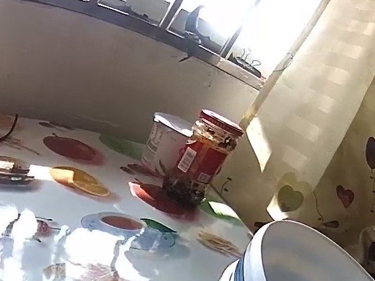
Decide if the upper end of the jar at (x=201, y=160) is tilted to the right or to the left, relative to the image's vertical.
Right.
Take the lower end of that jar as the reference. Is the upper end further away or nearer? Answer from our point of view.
Nearer.
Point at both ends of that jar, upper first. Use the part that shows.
(x=224, y=117) and (x=178, y=203)
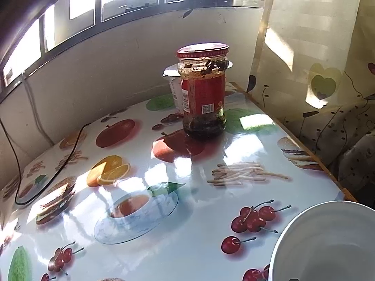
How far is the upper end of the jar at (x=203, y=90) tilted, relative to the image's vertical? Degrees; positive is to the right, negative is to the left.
2
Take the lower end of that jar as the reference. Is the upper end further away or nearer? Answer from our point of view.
Nearer.
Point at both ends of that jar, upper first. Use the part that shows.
(x=206, y=43) and (x=203, y=139)
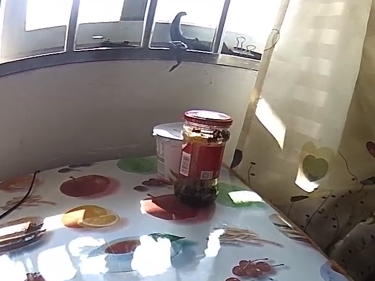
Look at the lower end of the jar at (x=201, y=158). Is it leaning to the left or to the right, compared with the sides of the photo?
Left.
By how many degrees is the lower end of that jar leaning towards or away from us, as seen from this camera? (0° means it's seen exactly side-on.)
17° away.
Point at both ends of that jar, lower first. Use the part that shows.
(x=192, y=205) and (x=211, y=110)
